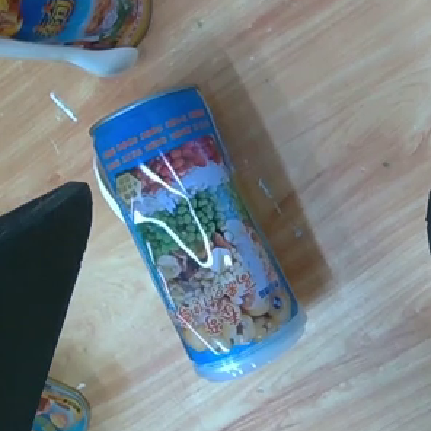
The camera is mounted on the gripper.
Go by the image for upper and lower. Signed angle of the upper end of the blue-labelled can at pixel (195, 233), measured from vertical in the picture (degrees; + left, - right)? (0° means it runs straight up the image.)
26
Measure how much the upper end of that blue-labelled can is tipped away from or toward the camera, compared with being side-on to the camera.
4 deg toward
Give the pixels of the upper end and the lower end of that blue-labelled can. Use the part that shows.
(133, 104) and (260, 367)
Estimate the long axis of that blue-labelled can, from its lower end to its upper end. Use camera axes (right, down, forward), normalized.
x=-0.44, y=-0.90, z=-0.05
